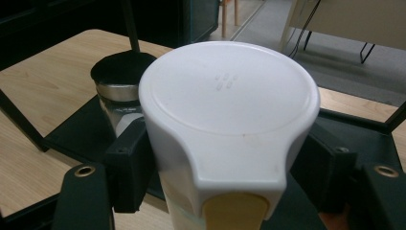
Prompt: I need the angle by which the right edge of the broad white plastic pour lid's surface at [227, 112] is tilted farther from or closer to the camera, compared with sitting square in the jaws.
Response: Closer to the camera by 1°

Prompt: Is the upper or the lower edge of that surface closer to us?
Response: The lower edge

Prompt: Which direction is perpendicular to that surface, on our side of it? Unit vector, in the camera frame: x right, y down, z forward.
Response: (0.00, -0.72, -0.70)

